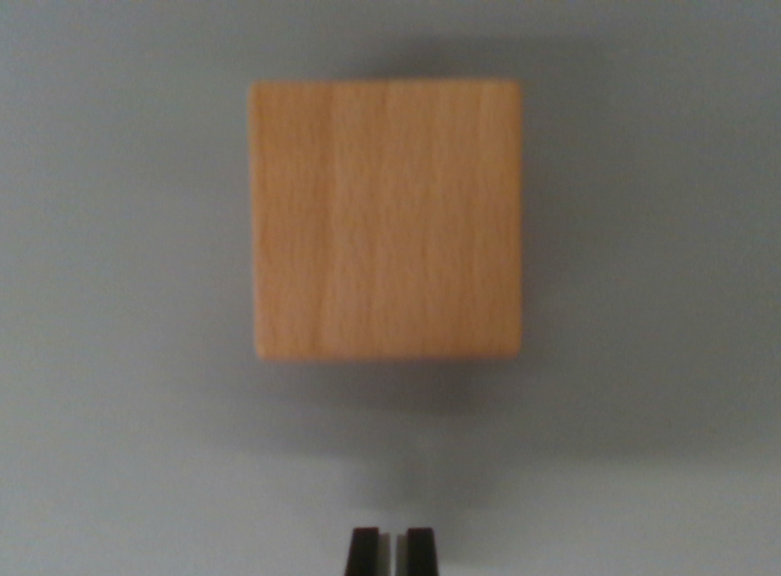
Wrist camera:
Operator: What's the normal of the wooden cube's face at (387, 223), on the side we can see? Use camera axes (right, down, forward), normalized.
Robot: x=0.01, y=0.05, z=-1.00
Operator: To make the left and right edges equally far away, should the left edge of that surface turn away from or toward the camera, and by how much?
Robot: 0°
